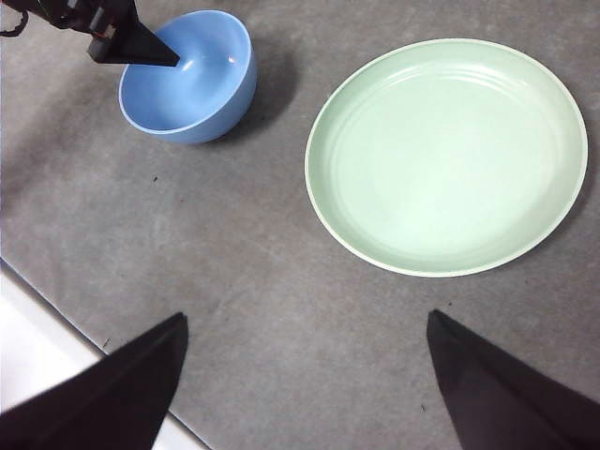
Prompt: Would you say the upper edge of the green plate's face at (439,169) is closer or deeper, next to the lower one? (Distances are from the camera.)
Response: deeper

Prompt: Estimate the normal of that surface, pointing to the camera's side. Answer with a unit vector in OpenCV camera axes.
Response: x=-0.32, y=-0.34, z=-0.89

